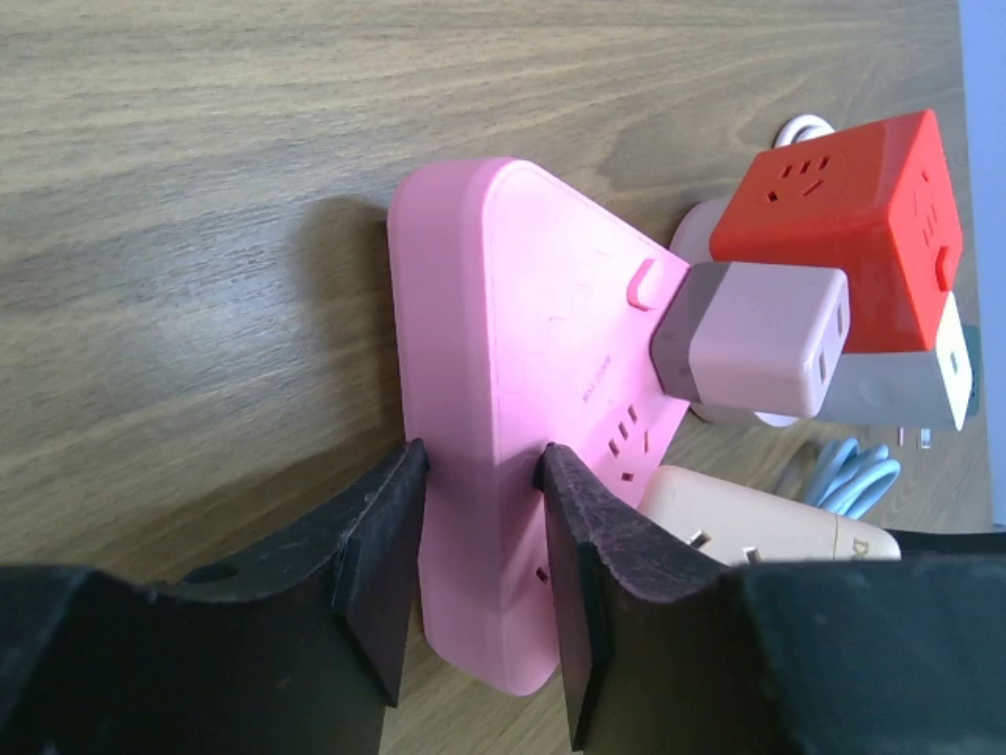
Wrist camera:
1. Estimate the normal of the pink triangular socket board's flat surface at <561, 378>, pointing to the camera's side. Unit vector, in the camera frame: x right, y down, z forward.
x=0.76, y=0.13, z=-0.64
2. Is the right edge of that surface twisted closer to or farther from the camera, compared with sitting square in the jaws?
farther
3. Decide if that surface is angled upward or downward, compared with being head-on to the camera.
down
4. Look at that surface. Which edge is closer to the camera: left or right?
left
